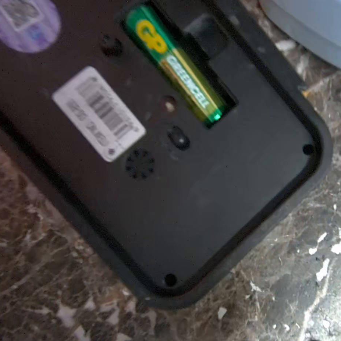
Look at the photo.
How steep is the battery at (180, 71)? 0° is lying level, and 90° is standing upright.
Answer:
3°
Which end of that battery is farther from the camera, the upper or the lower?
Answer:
upper
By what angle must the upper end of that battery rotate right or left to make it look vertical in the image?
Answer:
turn it right by 37°
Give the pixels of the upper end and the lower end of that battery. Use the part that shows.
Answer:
(132, 8) and (218, 120)
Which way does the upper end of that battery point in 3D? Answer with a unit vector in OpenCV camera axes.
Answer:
[-0.60, -0.76, 0.26]
